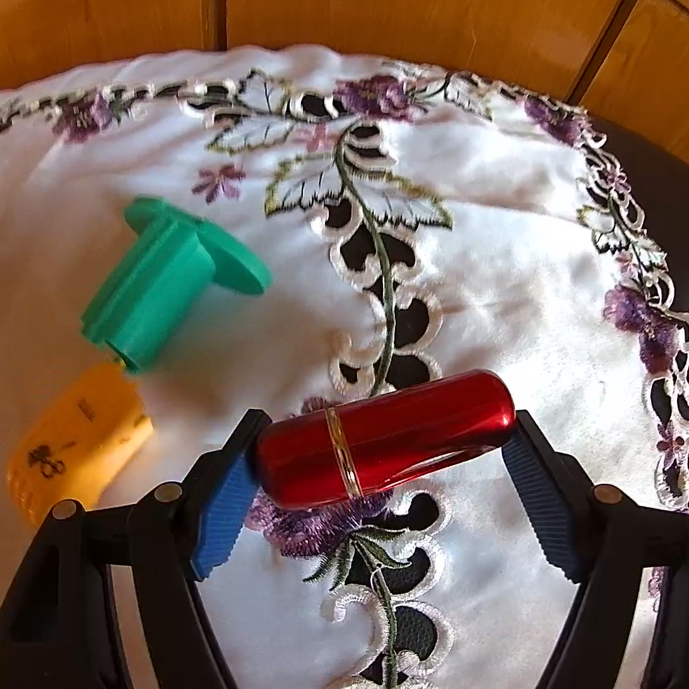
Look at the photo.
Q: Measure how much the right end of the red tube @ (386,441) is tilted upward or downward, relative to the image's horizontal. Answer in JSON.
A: {"direction": "up", "degrees": 19}
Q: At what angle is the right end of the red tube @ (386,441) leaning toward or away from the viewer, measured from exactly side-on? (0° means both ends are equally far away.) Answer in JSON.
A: {"direction": "away", "degrees": 4}
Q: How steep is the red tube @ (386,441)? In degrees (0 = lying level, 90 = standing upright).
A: 10°
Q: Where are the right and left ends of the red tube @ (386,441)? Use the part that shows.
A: (510,394) and (259,479)
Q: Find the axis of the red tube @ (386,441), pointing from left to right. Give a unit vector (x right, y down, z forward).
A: (0.96, -0.29, 0.04)
